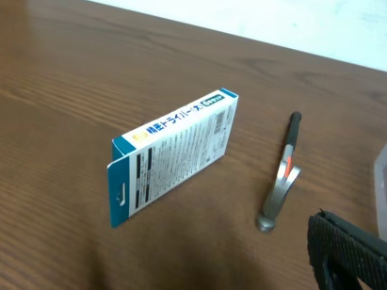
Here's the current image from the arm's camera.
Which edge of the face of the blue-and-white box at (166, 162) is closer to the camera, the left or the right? Left.
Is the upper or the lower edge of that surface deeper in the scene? Lower.
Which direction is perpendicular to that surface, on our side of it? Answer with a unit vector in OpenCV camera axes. (0.71, 0.53, -0.46)
